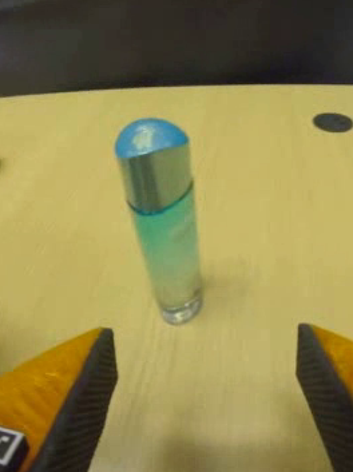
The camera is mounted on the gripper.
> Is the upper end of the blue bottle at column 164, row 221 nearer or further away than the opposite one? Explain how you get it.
Ends: upper column 149, row 118; lower column 183, row 323
Axis, lower to upper (right, down, forward): [-0.09, -0.71, -0.70]
Result: nearer
